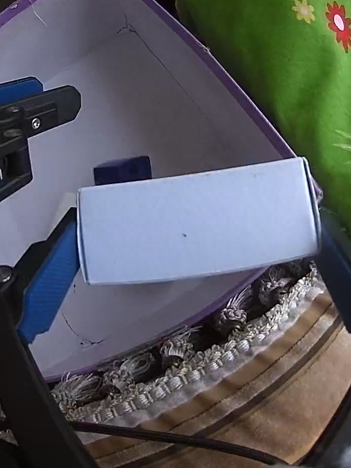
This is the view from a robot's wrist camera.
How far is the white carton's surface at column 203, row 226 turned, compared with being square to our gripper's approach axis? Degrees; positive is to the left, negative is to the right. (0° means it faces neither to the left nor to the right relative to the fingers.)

2

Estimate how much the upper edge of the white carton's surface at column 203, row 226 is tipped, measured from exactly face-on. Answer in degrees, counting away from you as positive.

2

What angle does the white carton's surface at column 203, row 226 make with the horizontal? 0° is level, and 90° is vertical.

5°

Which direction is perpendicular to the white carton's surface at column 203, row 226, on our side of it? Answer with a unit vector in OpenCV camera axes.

x=-0.11, y=0.00, z=-0.99

